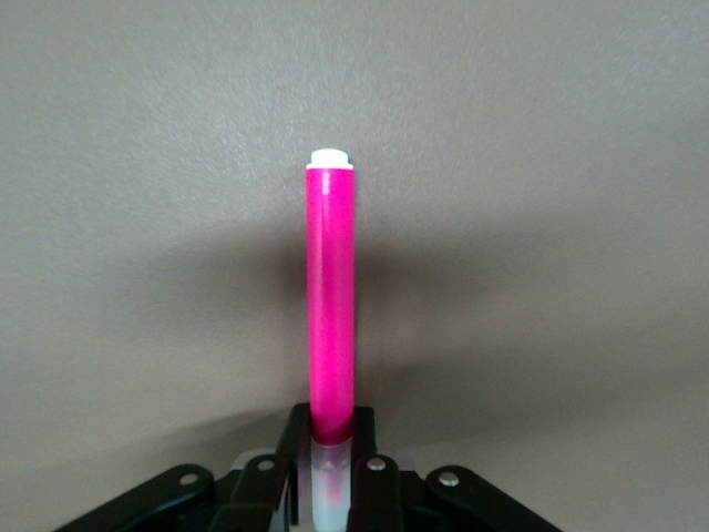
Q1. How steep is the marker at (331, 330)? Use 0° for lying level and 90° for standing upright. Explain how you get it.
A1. Ends: upper (327, 149); lower (336, 531)
Axis, lower to upper (right, down, forward): (-0.01, -0.97, -0.23)
Up: (0.08, 0.16, -0.98)
Result: 4 degrees

